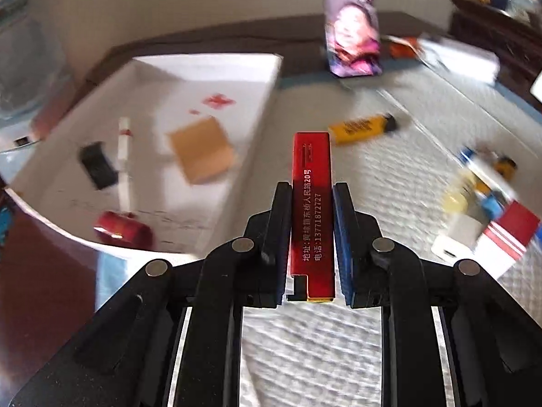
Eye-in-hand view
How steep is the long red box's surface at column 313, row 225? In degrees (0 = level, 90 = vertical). 12°.
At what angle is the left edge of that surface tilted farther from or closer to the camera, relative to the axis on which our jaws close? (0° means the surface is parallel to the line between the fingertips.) Farther by 1°.
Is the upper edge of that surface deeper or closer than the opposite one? Deeper.
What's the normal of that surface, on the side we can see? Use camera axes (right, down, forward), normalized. [-0.12, -0.43, -0.89]
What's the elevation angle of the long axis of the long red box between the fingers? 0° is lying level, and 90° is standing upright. 13°.
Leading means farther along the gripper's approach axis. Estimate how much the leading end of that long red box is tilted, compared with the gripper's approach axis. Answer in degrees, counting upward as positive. 34
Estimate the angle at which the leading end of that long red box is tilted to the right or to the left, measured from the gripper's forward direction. Left by 1°.
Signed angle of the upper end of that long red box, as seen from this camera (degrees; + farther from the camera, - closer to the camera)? 25
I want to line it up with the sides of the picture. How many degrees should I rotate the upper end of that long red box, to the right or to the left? Turn it right by 1°.
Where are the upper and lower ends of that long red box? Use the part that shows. column 310, row 131 and column 313, row 302
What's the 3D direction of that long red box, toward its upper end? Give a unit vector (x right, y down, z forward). [0.06, -0.90, 0.42]
